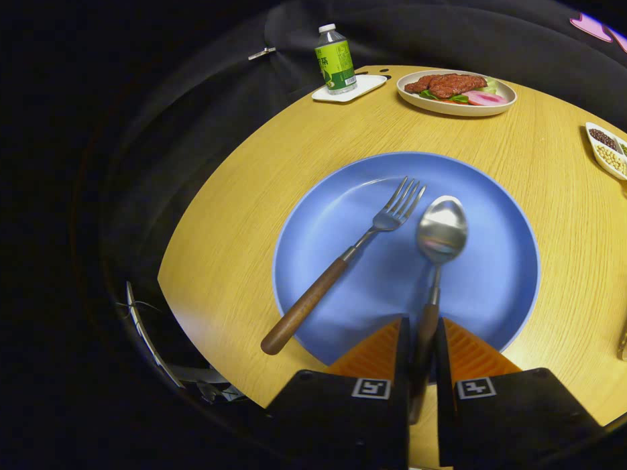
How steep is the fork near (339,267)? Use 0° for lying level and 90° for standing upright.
13°.
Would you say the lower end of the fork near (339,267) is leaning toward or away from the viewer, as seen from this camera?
Toward the viewer.
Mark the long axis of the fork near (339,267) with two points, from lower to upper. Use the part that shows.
(265,352) and (424,184)
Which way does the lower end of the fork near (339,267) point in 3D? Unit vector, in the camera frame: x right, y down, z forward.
(-0.69, 0.68, -0.24)
